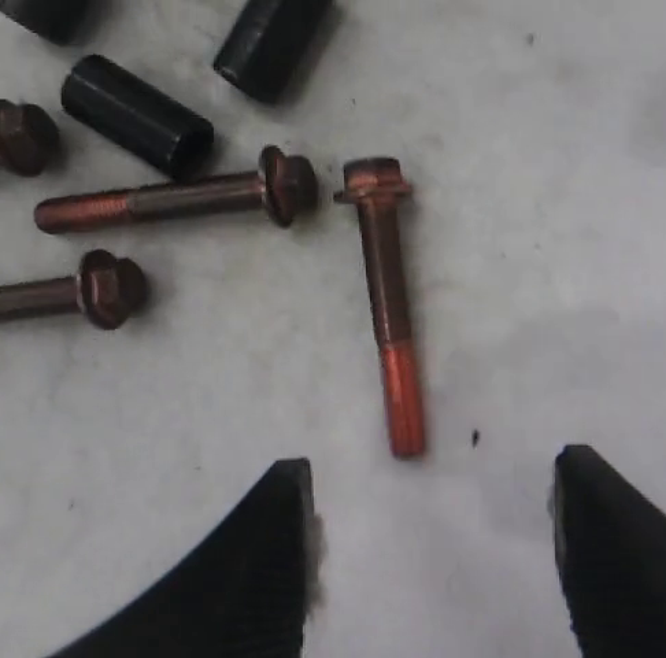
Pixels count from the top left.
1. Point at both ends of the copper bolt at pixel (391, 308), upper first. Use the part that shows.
(372, 158) and (410, 458)
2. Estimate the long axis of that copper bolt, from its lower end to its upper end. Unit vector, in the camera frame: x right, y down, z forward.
[-0.14, -0.99, -0.11]
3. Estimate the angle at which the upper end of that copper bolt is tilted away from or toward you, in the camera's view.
5 deg toward me
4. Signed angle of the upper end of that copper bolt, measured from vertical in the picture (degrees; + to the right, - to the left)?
-7
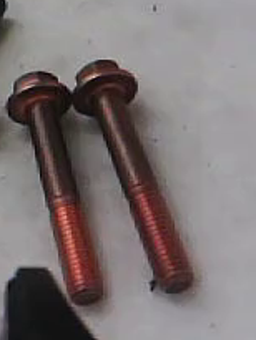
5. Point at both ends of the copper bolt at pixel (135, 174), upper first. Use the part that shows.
(91, 62) and (180, 292)
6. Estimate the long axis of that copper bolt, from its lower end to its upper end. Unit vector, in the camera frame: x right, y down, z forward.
[-0.29, -0.79, 0.54]
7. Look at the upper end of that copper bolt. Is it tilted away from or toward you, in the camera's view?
away from me
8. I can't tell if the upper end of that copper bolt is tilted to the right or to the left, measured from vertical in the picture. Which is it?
to the left
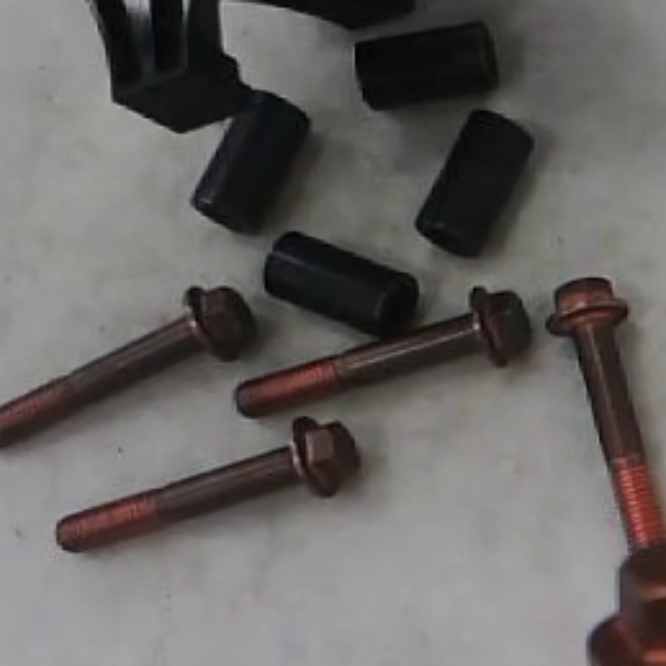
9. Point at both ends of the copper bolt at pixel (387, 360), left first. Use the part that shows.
(237, 405) and (528, 318)
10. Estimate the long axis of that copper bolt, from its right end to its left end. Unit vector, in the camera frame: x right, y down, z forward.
[-0.88, 0.29, 0.39]
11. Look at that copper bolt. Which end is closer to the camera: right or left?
the right end
